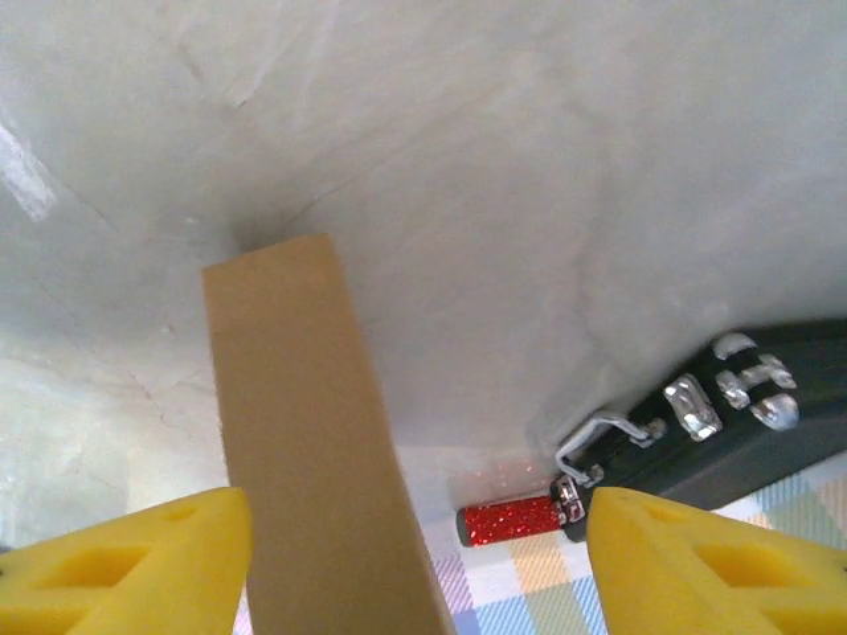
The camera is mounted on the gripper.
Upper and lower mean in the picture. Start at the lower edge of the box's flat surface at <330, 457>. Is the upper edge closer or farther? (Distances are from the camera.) farther
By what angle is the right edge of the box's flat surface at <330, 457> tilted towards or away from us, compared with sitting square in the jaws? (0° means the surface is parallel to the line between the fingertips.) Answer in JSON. {"direction": "towards", "degrees": 4}
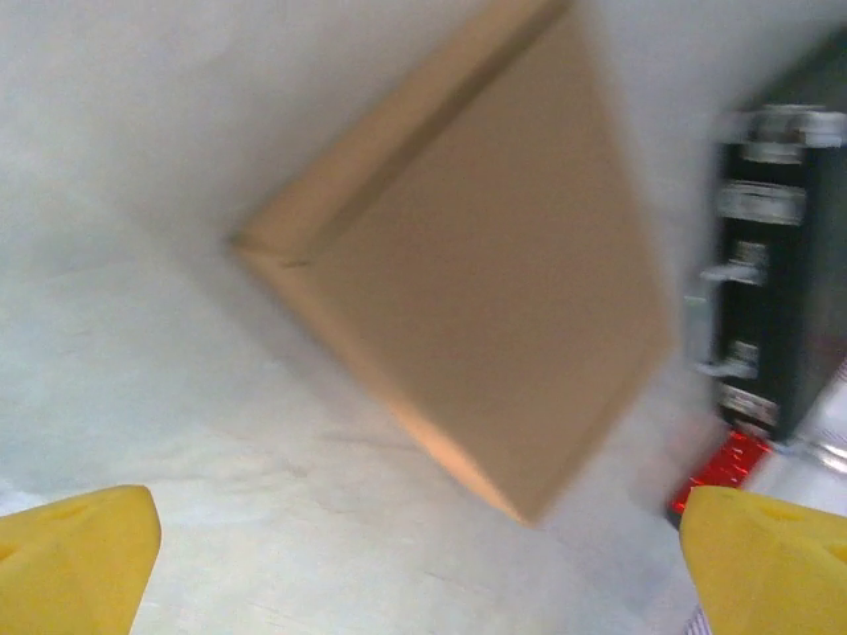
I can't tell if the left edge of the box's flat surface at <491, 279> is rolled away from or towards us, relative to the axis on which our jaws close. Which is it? towards
